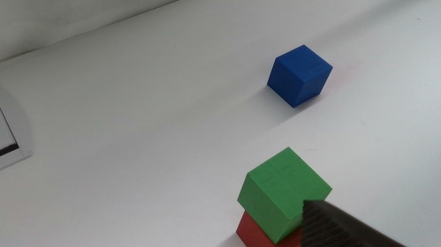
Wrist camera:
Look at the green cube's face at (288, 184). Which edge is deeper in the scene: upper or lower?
the upper edge

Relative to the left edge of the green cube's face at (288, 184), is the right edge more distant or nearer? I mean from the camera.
more distant

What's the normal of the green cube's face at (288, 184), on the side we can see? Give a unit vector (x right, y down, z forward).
x=0.10, y=-0.55, z=-0.83

